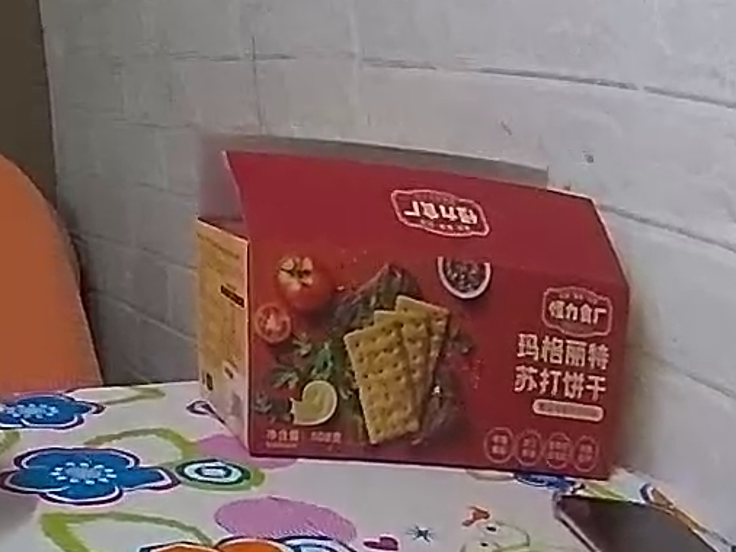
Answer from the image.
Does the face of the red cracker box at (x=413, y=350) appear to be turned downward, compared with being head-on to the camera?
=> yes
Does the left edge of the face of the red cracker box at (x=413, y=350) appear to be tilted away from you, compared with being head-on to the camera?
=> no
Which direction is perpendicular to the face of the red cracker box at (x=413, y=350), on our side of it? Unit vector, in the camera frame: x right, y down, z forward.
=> (0.34, 0.12, -0.93)
